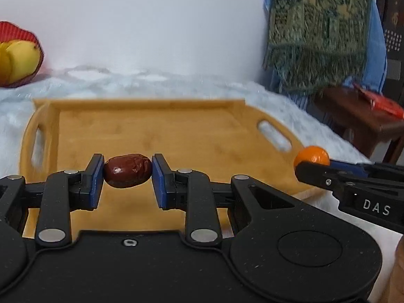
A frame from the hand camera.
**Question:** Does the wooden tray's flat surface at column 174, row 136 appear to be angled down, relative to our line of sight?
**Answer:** no

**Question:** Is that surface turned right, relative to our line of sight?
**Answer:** yes

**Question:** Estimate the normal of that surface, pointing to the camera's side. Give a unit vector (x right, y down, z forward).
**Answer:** [0.24, -0.79, -0.57]

